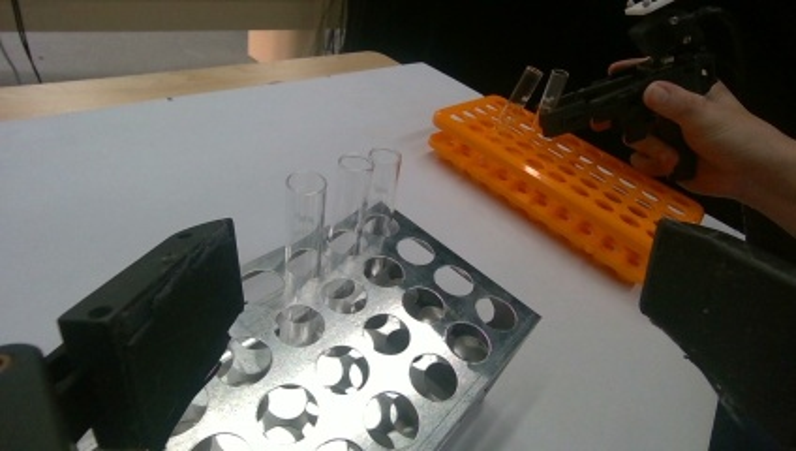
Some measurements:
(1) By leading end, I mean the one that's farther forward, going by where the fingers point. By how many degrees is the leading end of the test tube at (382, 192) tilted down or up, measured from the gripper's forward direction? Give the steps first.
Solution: Ends: lower (375, 234); upper (389, 149)
Axis, upper to lower (right, down, forward): [-0.16, 0.79, 0.60]
Fingers: [0.00, -0.30, 0.95]
Result: 70 degrees down
